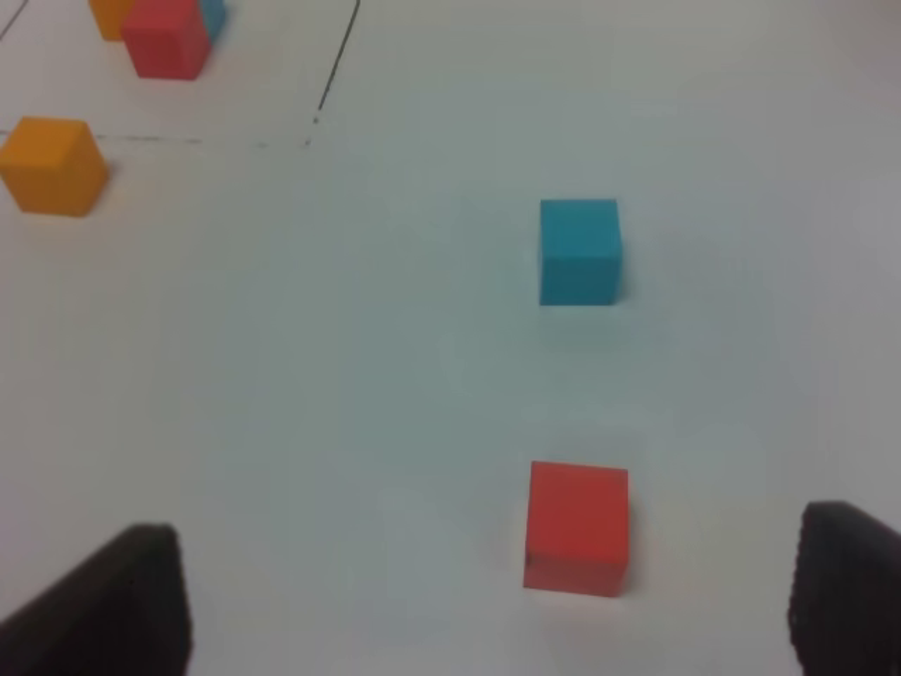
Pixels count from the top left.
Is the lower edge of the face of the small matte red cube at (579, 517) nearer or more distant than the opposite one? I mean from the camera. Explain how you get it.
Normal (right, down, forward): x=-0.04, y=-0.57, z=-0.82
Result: nearer
